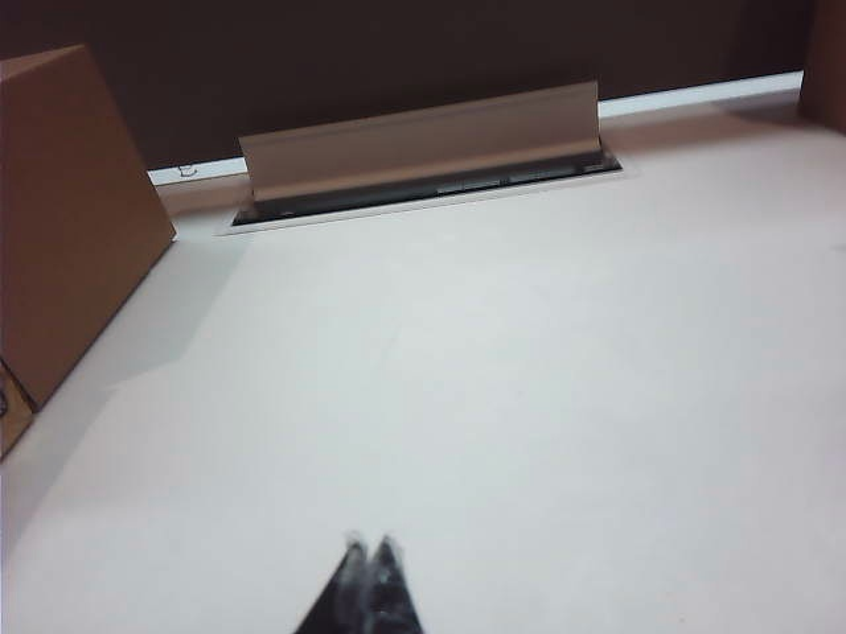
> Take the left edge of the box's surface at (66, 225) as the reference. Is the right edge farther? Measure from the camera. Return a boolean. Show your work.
Normal (right, down, forward): [0.98, -0.13, -0.13]
Result: true
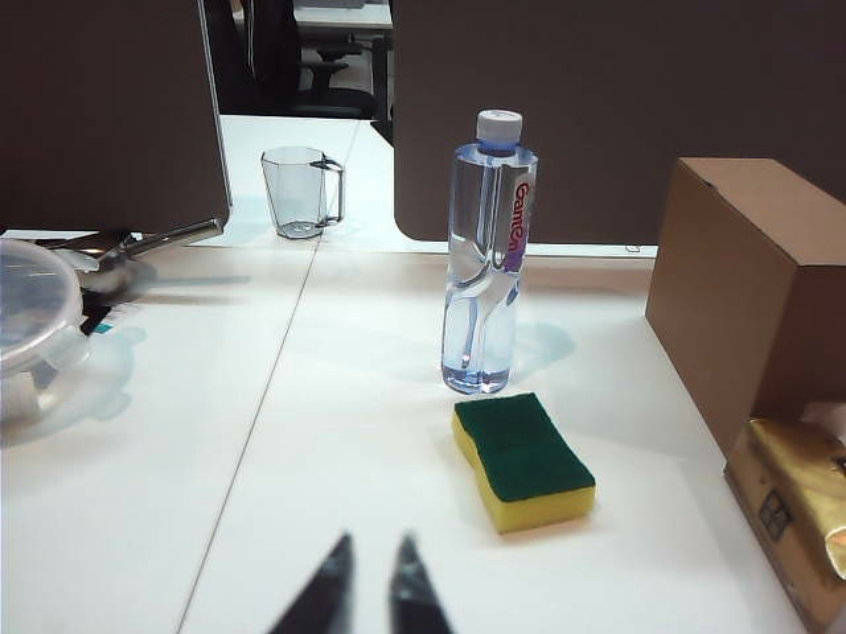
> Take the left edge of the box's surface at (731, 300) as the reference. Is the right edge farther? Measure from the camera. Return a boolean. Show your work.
Normal (right, down, forward): [-1.00, -0.01, 0.04]
Result: false
